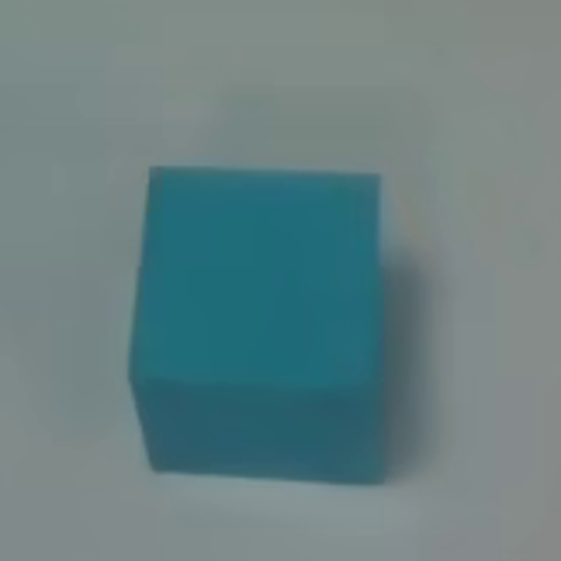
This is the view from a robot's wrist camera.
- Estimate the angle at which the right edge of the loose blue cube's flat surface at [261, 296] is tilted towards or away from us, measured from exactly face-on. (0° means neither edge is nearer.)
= towards by 4°
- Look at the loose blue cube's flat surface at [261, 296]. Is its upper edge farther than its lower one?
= yes
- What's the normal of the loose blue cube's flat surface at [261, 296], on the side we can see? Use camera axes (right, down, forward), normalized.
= (-0.05, -0.48, -0.87)
